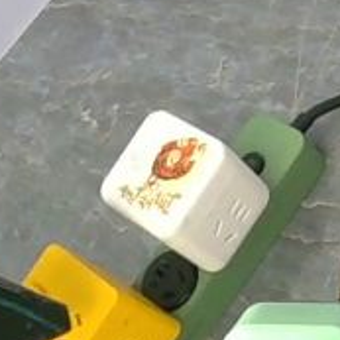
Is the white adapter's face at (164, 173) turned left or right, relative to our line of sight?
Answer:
Left
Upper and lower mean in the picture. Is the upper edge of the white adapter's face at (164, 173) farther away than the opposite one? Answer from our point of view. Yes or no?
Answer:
Yes
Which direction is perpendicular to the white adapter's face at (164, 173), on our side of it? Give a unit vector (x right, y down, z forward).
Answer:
(-0.52, -0.46, -0.72)
